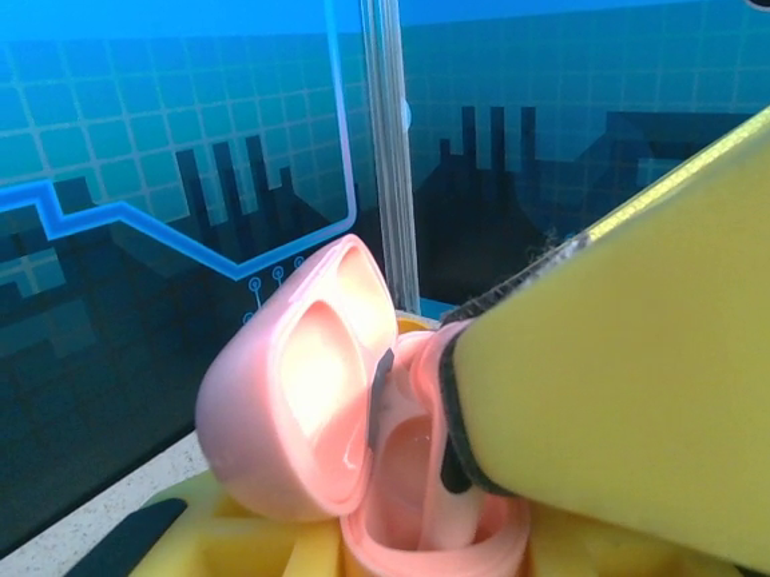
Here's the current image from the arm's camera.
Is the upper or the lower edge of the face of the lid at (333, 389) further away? Upper
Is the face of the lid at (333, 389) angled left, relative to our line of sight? No
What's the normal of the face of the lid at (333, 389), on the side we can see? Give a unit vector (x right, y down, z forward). [0.82, -0.32, -0.46]
